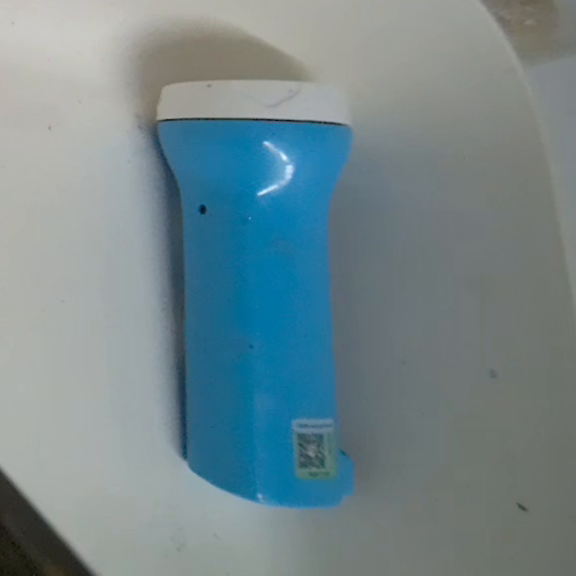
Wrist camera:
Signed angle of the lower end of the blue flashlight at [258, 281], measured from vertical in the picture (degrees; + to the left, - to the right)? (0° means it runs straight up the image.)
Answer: -2
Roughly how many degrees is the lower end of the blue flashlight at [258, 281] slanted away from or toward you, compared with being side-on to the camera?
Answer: 8 degrees away
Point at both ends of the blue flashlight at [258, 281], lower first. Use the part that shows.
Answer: [266, 504] and [251, 80]
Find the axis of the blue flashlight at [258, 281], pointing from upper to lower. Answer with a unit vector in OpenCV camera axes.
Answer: (-0.05, 0.99, 0.13)
